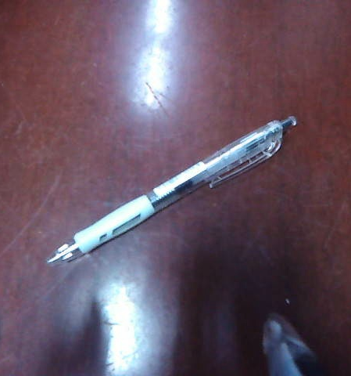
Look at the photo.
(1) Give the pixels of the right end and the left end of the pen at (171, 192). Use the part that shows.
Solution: (298, 124) and (46, 260)
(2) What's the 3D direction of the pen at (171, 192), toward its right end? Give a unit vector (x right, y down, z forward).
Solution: [0.87, -0.47, 0.17]
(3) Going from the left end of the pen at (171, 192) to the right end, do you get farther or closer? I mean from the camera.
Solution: Farther
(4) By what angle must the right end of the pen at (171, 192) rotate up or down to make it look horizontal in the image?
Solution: Turn it down by 28 degrees
